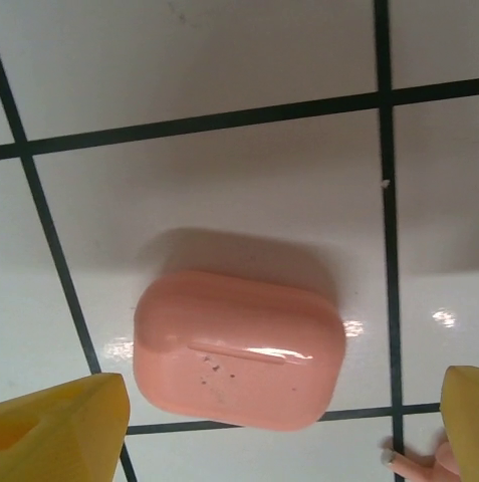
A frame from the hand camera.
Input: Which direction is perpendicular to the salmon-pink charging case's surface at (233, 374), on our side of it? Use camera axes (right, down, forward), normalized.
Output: (-0.11, 0.37, -0.92)
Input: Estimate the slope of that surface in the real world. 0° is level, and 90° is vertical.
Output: 3 degrees.
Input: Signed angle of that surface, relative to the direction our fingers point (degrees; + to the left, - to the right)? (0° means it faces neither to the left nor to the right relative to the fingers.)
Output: 1
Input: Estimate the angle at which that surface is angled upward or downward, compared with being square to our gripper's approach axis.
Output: Up by 4 degrees.
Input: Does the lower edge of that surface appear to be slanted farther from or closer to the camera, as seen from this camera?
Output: Farther.
